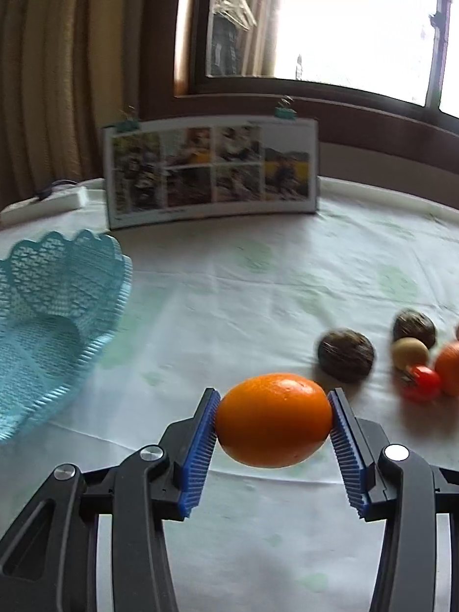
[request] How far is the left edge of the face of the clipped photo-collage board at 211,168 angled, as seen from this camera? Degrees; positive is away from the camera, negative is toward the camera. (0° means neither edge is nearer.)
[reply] -4
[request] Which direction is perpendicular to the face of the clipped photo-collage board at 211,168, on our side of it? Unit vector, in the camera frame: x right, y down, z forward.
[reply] x=0.14, y=0.37, z=-0.92
